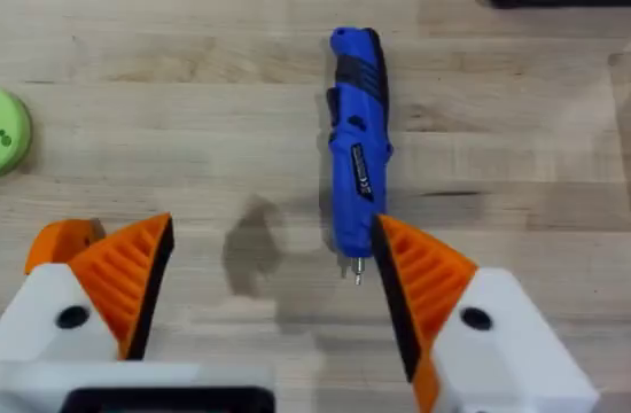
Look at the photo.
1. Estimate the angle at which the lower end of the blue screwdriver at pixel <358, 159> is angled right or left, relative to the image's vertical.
3 degrees left.
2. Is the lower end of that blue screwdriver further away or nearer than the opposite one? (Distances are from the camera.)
Nearer.
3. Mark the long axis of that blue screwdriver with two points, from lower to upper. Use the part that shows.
<353, 283> and <364, 26>
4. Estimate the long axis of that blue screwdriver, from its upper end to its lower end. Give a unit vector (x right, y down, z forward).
x=-0.05, y=0.99, z=-0.08
